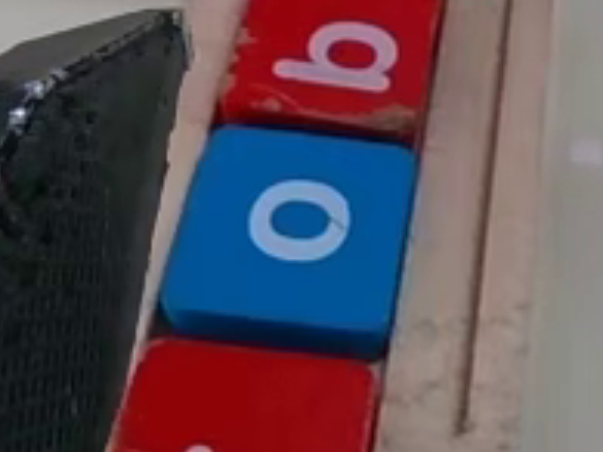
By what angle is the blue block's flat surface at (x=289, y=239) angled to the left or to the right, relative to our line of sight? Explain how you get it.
Normal (right, down, forward): [-0.03, -0.55, -0.83]
Result: Left by 3°
